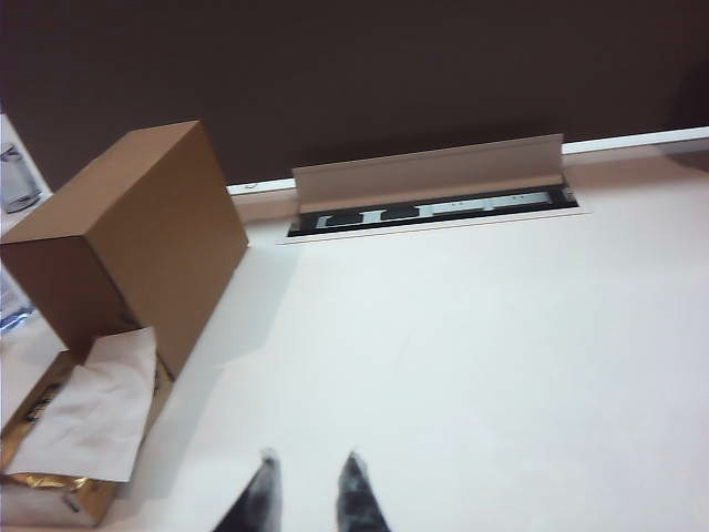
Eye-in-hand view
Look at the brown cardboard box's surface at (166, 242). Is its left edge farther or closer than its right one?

closer

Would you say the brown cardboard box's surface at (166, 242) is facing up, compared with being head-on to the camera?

yes

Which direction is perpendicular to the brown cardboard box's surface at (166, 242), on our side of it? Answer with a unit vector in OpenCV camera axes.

x=0.96, y=-0.09, z=-0.25

